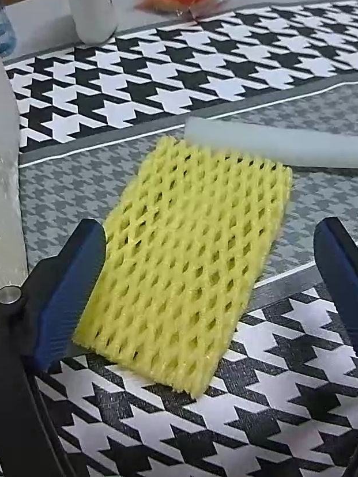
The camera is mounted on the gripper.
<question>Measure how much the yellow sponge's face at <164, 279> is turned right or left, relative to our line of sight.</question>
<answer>left by 6°</answer>
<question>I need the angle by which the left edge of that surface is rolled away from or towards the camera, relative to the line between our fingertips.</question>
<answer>away by 1°</answer>
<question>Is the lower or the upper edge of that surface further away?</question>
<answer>upper</answer>
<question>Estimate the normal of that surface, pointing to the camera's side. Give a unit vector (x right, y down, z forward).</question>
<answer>(-0.06, -0.49, -0.87)</answer>
